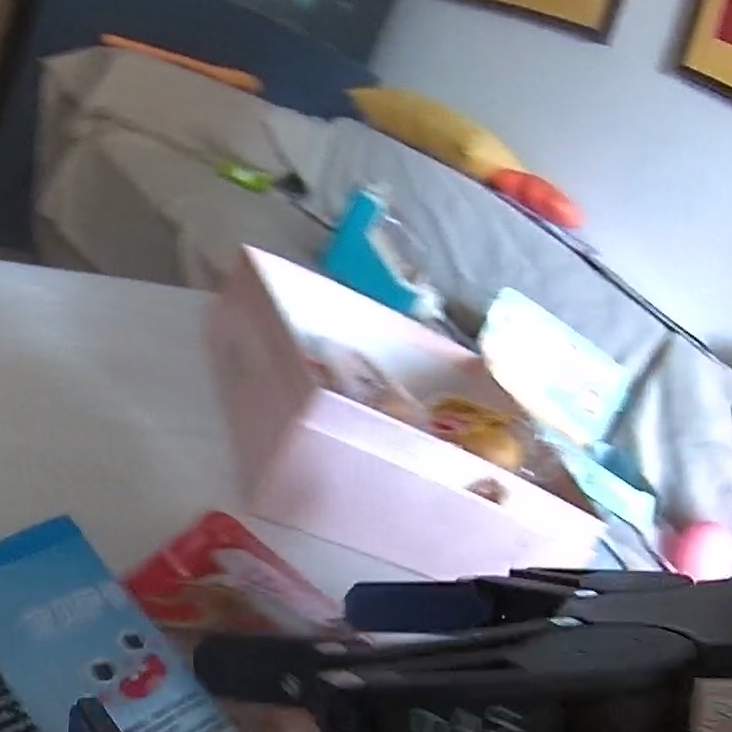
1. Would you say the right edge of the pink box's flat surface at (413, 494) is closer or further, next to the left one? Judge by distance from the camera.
Further
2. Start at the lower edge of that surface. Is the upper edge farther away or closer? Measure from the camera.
Closer
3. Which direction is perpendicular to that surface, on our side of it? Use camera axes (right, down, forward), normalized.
[0.30, 0.41, -0.86]
